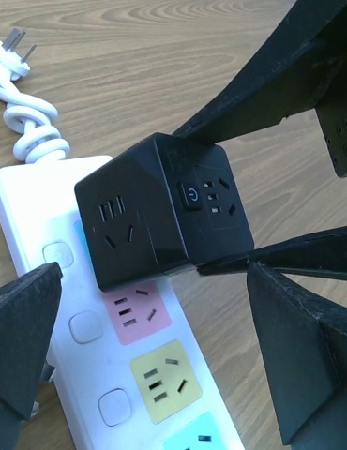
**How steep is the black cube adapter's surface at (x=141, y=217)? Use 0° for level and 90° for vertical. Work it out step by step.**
Normal (right, down, forward): x=-0.60, y=0.05, z=-0.80
Up: x=0.44, y=-0.43, z=-0.79
Result: 70 degrees

